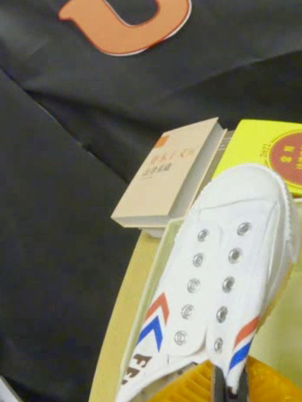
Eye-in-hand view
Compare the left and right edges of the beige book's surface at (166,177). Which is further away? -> the left edge
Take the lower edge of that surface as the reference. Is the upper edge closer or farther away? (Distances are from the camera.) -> farther away
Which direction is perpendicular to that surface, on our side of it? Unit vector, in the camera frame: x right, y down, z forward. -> x=-0.67, y=-0.56, z=-0.49
